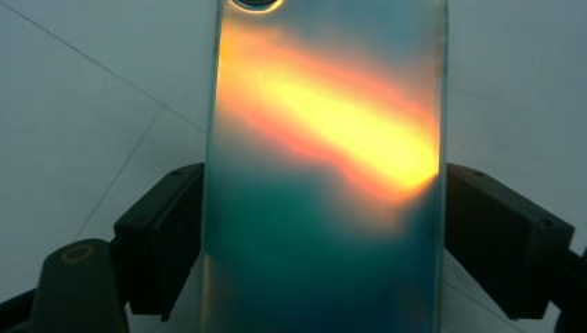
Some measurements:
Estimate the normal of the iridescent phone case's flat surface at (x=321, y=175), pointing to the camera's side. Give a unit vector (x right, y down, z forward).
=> [-0.01, -0.07, -1.00]
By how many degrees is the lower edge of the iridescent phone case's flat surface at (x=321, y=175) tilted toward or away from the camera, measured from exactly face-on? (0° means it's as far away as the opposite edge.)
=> Toward the camera by 2 deg.
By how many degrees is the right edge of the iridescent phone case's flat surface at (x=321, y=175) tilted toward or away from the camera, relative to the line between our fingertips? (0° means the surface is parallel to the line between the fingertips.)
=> Toward the camera by 1 deg.
